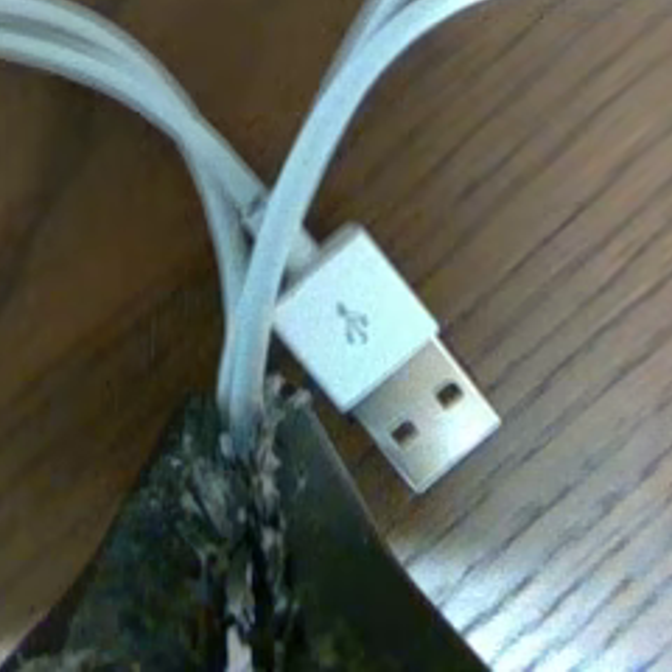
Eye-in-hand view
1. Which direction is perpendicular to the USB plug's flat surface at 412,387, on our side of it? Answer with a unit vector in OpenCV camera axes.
x=0.19, y=0.29, z=-0.94
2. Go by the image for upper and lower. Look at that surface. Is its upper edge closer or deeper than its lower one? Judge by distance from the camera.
closer
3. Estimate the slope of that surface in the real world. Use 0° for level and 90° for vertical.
6 degrees
